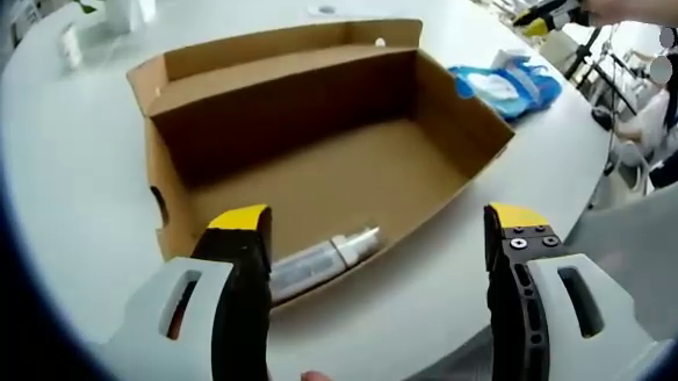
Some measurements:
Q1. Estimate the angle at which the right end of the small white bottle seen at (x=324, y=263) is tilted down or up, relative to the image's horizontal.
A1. up by 25°

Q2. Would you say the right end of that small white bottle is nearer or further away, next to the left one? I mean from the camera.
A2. further away

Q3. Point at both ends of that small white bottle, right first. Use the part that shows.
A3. (x=382, y=233) and (x=264, y=287)

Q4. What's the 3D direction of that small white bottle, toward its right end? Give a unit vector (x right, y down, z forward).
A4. [0.86, -0.37, 0.35]

